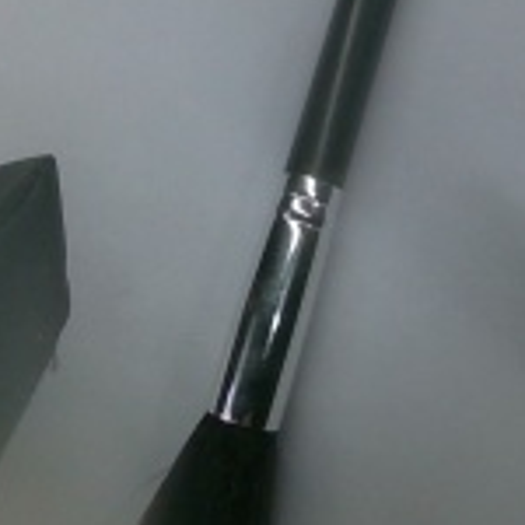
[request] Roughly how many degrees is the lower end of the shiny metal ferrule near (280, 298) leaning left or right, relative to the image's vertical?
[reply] Left by 16 degrees.
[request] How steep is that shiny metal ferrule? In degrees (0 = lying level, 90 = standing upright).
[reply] 2 degrees.
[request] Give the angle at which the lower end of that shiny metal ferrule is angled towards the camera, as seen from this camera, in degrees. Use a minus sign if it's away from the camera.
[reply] 0
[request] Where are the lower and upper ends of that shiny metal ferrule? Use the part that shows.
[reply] (243, 426) and (315, 178)
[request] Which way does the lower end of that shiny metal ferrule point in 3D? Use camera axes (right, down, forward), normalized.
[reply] x=-0.28, y=0.96, z=-0.04
